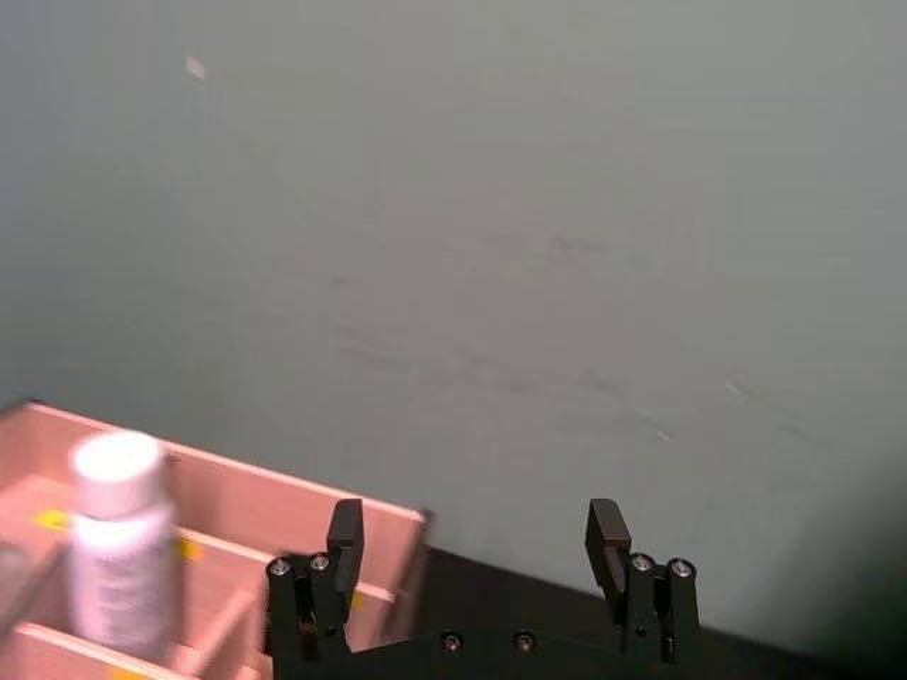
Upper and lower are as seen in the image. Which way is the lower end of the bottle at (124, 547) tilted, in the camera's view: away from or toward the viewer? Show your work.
Ends: lower (134, 674); upper (114, 432)
Axis, upper to lower (right, down, forward): (-0.11, 0.95, 0.29)
Result: away from the viewer
